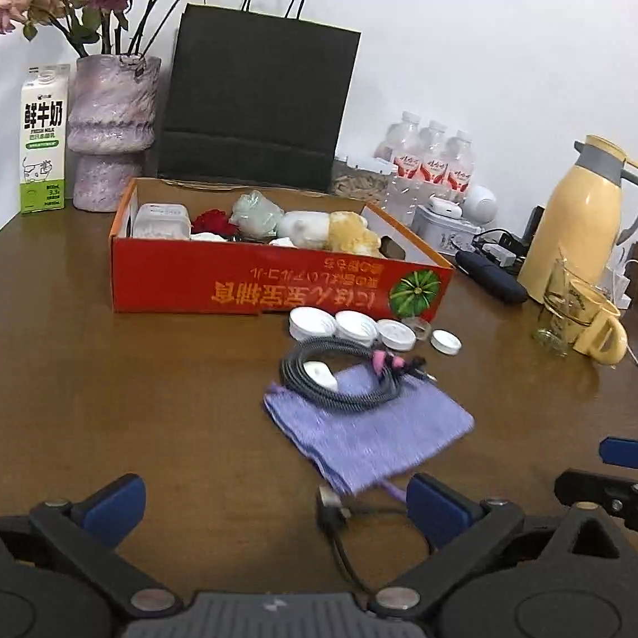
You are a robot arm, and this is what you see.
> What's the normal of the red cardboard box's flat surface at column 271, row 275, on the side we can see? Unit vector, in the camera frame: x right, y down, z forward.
[0.29, 0.58, -0.76]
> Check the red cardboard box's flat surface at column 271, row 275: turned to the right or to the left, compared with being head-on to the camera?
To the right
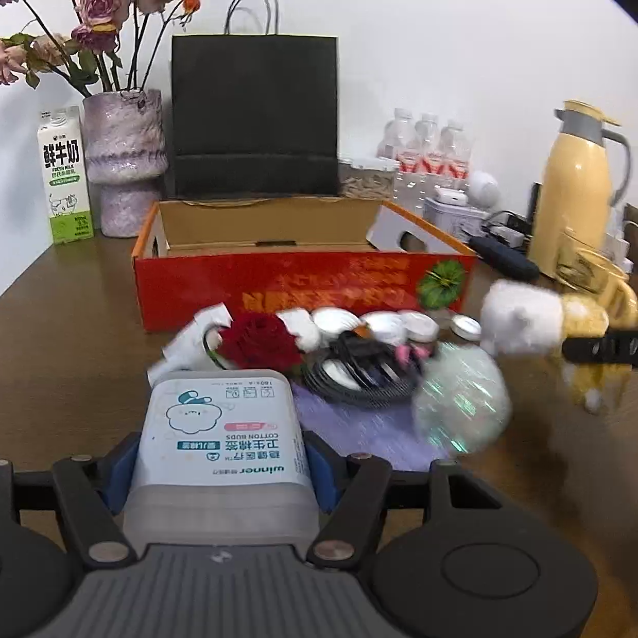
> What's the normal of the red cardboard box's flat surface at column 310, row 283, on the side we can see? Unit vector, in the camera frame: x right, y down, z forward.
[0.28, 0.53, -0.80]
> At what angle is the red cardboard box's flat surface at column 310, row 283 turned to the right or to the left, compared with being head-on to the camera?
17° to the right
